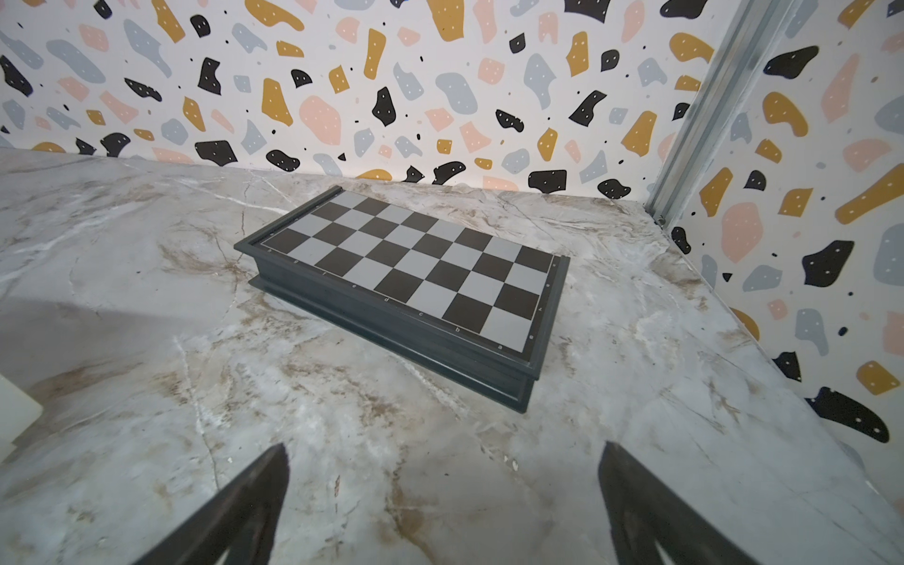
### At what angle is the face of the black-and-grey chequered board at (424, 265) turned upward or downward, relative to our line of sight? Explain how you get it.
Normal (right, down, forward): [0.07, -0.76, -0.64]
Result: upward by 53 degrees

